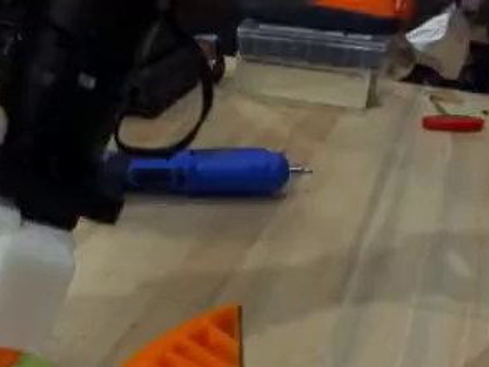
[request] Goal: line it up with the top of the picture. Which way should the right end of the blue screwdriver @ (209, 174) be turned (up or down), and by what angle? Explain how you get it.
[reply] Ends: right (310, 171); left (107, 176)
Result: turn it down by 1°
